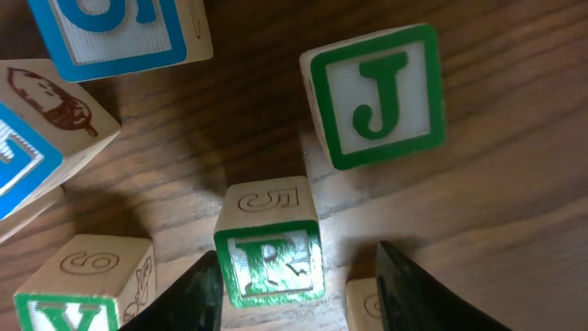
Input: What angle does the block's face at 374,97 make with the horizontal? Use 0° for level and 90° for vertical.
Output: 1°
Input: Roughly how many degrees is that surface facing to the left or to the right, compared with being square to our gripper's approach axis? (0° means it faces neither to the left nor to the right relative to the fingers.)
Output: 2° right
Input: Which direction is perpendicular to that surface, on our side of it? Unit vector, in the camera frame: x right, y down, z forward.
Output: (0.04, 0.34, -0.94)
